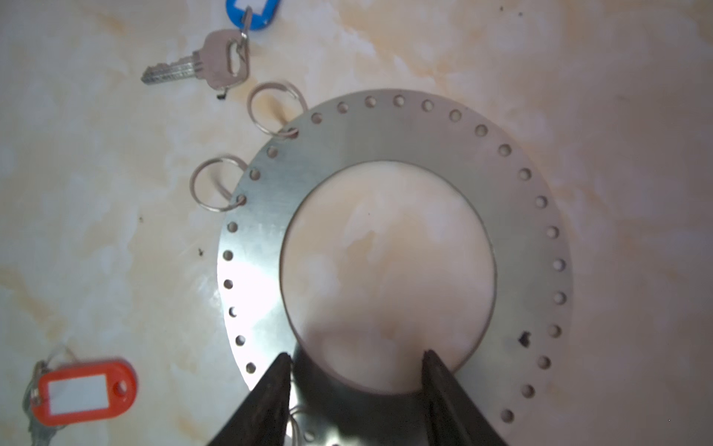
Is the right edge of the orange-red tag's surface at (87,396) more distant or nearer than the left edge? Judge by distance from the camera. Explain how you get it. Normal (right, down, forward): x=-0.12, y=-0.06, z=-0.99
Result: nearer
